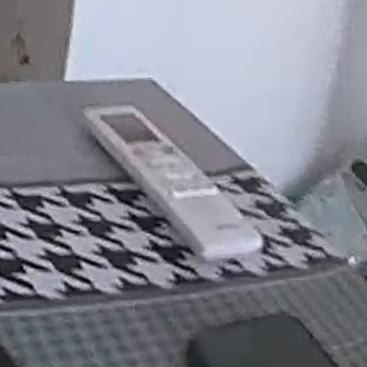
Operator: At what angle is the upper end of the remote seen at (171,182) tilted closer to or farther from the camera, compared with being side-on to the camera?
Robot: 46 degrees farther
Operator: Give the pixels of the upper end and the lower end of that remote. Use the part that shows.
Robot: (91,101) and (247,265)
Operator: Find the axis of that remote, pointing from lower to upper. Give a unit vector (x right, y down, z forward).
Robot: x=-0.52, y=-0.49, z=0.70
